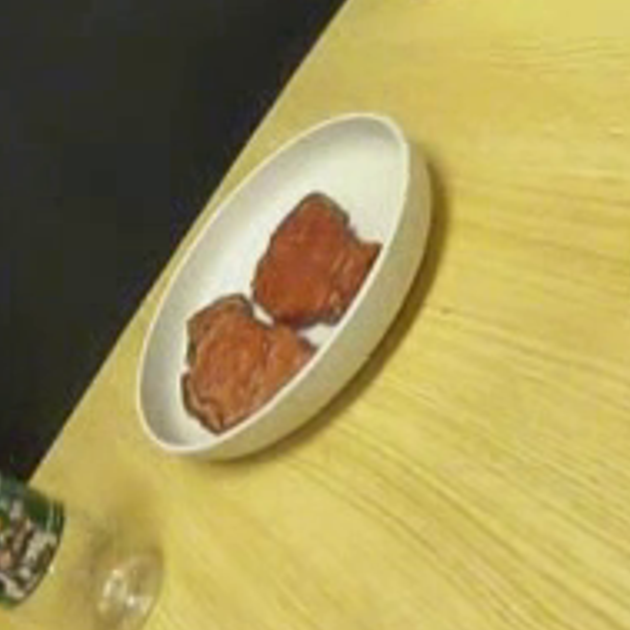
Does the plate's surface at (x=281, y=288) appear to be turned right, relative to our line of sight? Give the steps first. Normal (right, down, forward): x=-0.74, y=-0.47, z=-0.48
Result: Nope
